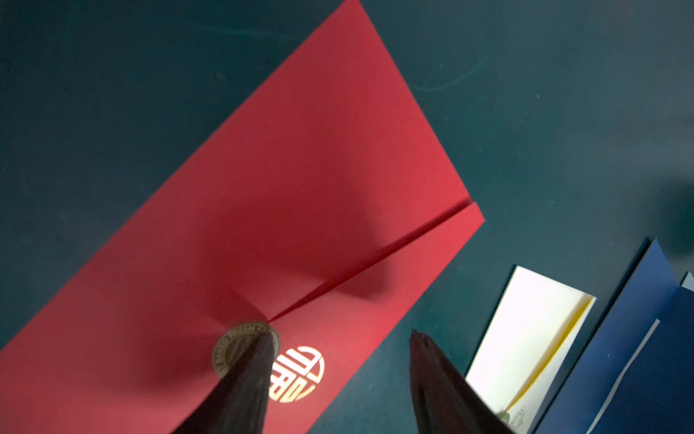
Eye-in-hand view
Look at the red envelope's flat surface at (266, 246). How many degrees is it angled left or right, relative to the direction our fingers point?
right by 22°
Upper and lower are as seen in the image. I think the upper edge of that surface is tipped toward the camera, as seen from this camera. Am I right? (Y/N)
Y
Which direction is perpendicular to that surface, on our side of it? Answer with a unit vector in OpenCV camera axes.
[0.38, 0.26, -0.89]
